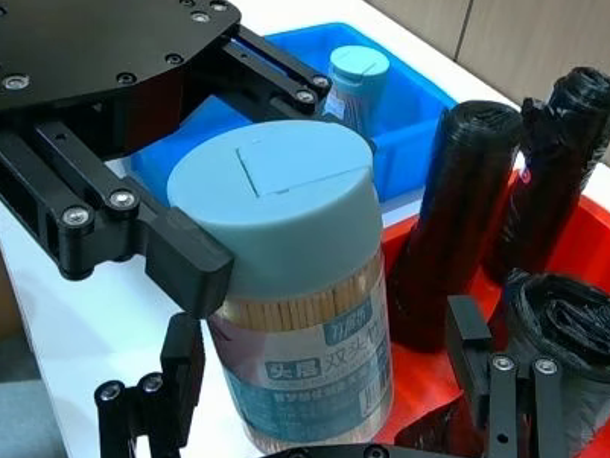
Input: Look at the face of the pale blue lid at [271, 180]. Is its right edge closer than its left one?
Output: yes
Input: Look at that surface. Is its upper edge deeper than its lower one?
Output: yes
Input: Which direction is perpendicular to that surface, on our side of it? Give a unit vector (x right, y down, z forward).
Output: (-0.10, -0.77, -0.64)
